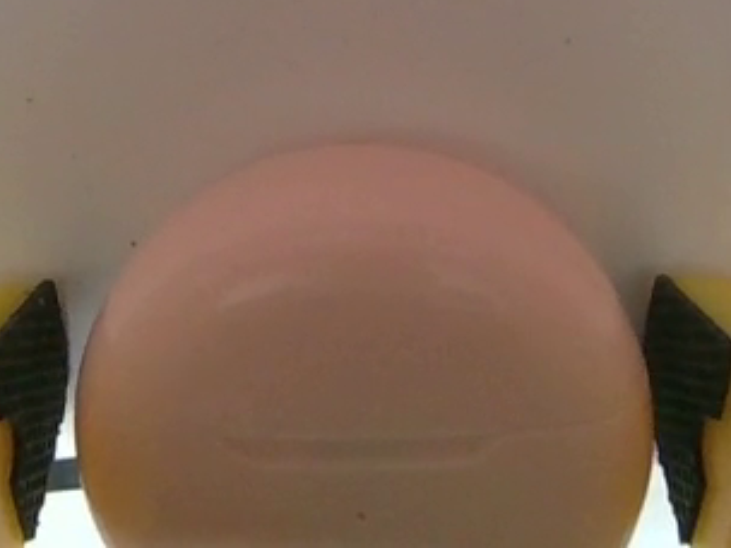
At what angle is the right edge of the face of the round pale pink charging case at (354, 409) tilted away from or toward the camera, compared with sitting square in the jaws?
1 degree toward the camera
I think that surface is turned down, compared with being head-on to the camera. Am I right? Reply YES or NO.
YES
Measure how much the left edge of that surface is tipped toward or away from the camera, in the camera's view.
1 degree away from the camera
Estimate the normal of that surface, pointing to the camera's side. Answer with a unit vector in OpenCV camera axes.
x=0.00, y=0.47, z=-0.88
